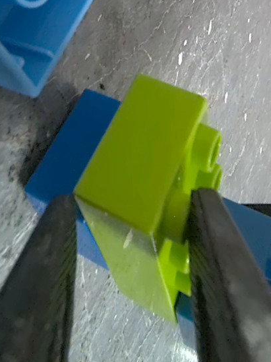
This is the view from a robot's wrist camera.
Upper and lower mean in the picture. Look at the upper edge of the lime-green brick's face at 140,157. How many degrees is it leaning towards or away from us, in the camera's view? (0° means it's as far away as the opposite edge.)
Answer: Away by 23°.
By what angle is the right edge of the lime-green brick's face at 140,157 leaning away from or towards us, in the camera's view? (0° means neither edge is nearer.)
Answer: Towards by 7°.
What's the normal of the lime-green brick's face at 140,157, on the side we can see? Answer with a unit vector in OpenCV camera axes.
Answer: [-0.12, -0.35, -0.93]
